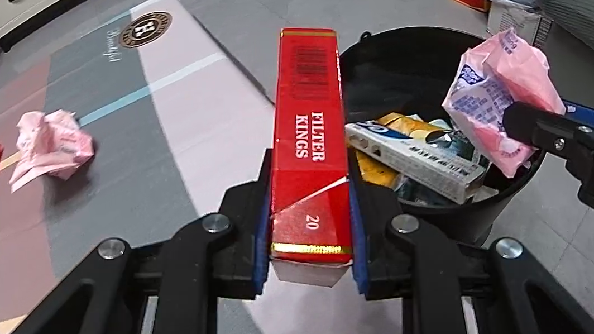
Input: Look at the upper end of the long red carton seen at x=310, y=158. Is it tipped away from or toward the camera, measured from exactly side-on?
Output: Away
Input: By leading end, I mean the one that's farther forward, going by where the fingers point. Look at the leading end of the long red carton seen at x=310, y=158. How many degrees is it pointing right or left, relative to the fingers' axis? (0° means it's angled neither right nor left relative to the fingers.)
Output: 0°
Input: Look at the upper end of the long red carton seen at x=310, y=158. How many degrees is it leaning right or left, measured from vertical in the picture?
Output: 0°
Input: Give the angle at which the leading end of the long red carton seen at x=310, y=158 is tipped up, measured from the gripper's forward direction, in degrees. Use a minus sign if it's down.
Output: 34
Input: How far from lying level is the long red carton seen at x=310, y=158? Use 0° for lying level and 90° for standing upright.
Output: 6°
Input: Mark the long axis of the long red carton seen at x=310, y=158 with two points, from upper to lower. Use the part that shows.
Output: x=309, y=28 and x=310, y=286
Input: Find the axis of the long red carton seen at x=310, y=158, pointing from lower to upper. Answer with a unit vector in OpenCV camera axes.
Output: [0.02, -0.91, 0.42]
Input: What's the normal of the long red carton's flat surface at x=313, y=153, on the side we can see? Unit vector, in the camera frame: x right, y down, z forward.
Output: [0.03, -0.42, -0.91]
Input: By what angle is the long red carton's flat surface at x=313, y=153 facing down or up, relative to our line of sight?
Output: 27° up
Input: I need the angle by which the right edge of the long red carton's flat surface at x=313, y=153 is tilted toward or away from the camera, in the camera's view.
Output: 4° away
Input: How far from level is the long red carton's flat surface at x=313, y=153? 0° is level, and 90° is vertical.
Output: 11°
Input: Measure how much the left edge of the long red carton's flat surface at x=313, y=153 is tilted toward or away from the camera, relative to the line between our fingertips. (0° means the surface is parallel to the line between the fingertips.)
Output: 2° toward
